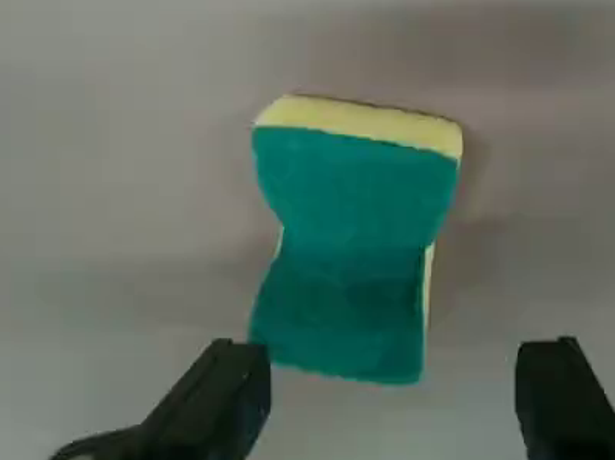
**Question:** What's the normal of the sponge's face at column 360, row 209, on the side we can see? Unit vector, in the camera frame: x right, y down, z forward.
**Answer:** [-0.23, 0.56, -0.80]

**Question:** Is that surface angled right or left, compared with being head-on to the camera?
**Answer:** Left

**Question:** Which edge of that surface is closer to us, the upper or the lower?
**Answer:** Upper

